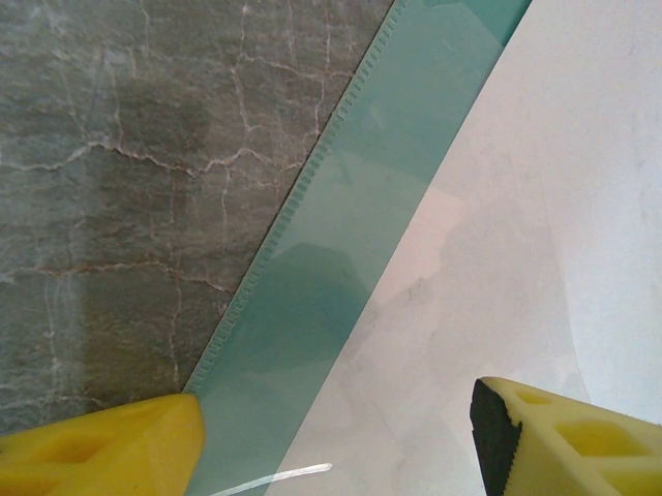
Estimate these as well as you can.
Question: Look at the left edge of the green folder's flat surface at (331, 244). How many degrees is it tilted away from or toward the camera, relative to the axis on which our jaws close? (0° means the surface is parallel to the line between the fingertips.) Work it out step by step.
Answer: Normal (right, down, forward): (0.42, 0.21, -0.88)
Line between the fingertips: (1.00, -0.02, -0.01)
Result: toward by 25 degrees

